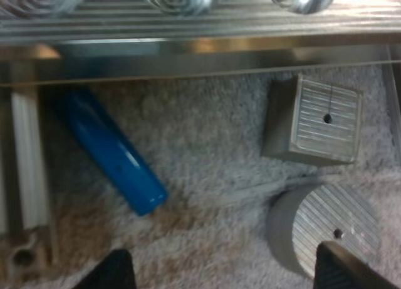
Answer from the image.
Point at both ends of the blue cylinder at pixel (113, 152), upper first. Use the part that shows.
(68, 92) and (156, 207)
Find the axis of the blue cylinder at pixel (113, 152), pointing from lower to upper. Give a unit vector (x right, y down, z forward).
[-0.60, -0.80, 0.02]
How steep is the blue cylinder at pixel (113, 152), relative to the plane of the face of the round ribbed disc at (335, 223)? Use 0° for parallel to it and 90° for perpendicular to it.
4 degrees
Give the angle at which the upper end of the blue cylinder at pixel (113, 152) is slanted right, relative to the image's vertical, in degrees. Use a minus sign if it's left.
-38
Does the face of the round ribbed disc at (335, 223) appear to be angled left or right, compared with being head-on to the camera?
right
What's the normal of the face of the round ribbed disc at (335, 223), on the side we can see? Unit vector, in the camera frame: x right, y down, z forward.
[0.27, -0.16, -0.95]
